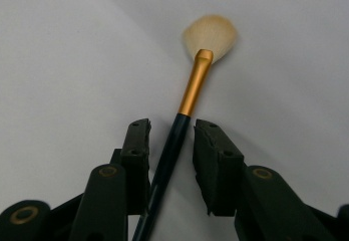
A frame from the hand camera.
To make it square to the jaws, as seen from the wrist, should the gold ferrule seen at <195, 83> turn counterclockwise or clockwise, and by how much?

Turn it 21° counterclockwise

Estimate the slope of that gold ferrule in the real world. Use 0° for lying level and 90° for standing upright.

2°

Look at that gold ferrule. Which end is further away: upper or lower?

The upper end

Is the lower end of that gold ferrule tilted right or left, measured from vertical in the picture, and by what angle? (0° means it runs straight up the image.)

20° left

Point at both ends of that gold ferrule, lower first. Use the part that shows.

<184, 114> and <207, 49>

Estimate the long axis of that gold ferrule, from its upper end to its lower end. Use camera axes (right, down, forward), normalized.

[-0.33, 0.94, -0.10]

